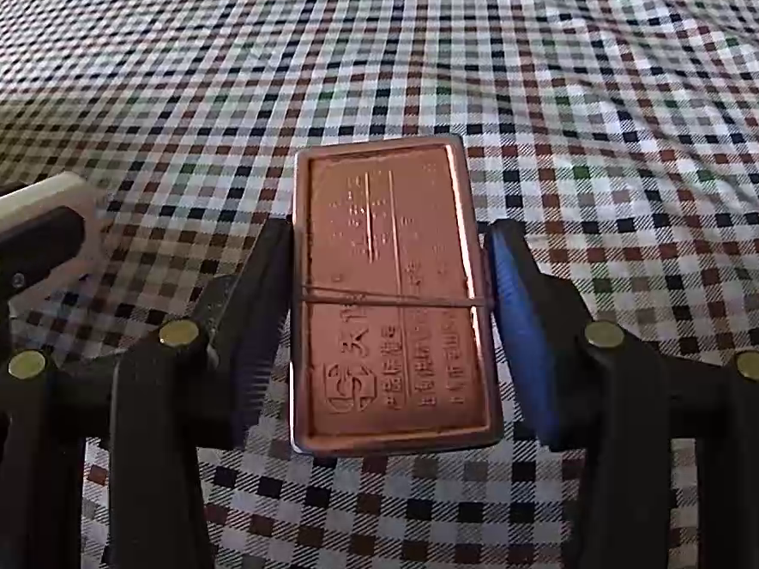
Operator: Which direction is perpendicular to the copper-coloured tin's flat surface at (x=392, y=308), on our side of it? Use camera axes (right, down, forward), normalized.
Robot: x=-0.10, y=-0.33, z=-0.94
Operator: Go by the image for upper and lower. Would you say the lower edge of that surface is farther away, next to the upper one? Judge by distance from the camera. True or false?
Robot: false
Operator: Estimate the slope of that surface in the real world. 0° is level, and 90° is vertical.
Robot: 12 deg
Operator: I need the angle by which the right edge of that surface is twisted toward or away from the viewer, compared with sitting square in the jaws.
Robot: toward the viewer by 5 deg
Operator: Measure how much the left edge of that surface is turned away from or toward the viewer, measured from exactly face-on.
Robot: away from the viewer by 5 deg
